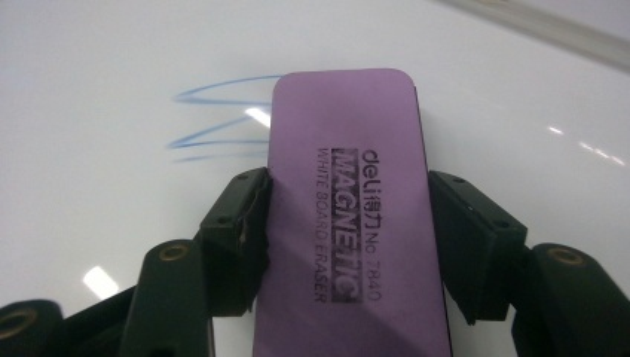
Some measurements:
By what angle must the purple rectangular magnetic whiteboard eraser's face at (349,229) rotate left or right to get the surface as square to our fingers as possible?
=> Turn it 7° right.
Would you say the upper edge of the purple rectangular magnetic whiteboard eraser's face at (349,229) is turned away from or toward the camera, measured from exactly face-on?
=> Away.
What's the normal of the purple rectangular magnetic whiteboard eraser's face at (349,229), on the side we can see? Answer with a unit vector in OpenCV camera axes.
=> (-0.09, -0.39, -0.92)
